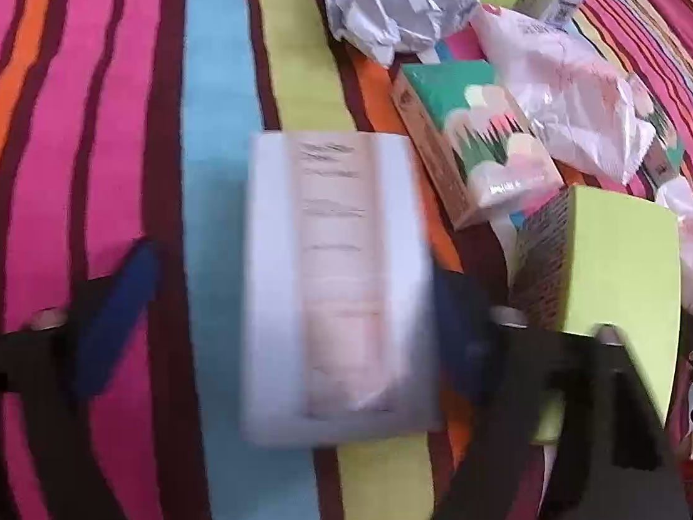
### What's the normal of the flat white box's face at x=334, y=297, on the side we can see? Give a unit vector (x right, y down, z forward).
(0.16, -0.27, -0.95)

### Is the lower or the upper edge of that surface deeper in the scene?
upper

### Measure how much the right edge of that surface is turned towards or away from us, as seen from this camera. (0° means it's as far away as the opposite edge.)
away by 8°

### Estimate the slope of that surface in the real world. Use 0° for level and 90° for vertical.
7°

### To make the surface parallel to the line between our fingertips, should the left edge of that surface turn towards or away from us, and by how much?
turn it towards us by 1°

